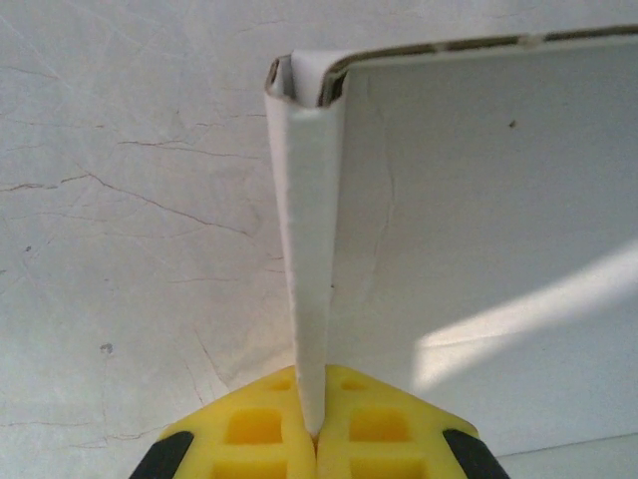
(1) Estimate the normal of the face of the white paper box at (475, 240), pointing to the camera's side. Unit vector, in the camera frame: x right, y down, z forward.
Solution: (0.05, 0.00, -1.00)
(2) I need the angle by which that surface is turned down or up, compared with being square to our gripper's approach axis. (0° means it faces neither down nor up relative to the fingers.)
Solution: 26 degrees up
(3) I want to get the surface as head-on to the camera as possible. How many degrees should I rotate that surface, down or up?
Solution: 0 degrees
